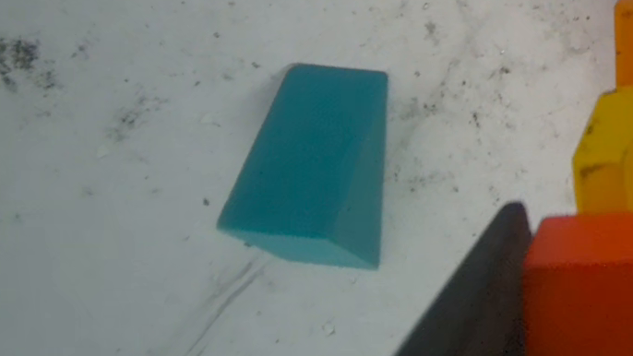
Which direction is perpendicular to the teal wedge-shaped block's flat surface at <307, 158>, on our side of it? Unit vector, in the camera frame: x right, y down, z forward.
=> (-0.39, -0.30, -0.87)
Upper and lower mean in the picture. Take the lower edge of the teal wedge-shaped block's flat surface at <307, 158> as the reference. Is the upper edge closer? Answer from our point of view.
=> no
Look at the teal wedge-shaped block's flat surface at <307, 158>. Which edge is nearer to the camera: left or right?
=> the right edge
